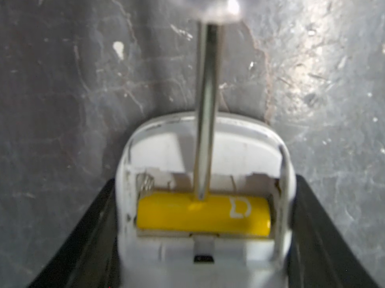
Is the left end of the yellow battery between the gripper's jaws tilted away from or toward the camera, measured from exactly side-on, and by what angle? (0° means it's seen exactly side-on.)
5 degrees toward
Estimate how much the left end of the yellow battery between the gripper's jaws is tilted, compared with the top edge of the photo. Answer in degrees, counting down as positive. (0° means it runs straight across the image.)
-4
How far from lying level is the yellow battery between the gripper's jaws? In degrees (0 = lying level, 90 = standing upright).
0 degrees
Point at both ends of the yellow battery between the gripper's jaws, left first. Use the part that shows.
(137, 210) and (270, 218)
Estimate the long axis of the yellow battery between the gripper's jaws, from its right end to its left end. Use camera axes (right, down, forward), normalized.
[-1.00, -0.07, -0.04]
